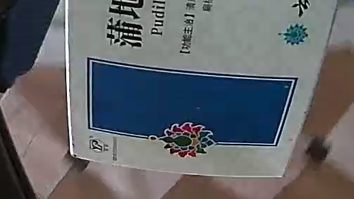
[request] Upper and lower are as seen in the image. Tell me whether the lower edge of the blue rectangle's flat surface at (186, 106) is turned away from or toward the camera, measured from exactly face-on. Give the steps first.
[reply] Normal (right, down, forward): (-0.06, 0.66, -0.75)
Result: Away.
